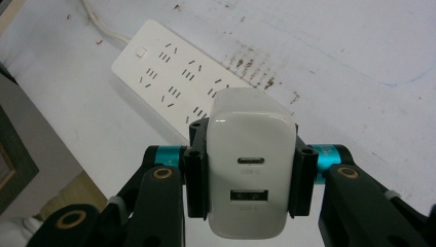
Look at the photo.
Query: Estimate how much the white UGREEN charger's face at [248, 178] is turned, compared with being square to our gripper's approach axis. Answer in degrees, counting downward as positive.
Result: -1
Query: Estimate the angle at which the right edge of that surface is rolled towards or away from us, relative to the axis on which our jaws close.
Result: towards us by 2 degrees
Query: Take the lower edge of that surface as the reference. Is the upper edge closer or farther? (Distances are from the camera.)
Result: closer
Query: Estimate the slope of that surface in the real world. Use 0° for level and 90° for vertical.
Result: 32 degrees
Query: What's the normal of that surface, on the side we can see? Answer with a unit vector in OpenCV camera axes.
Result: (-0.03, 0.28, -0.96)
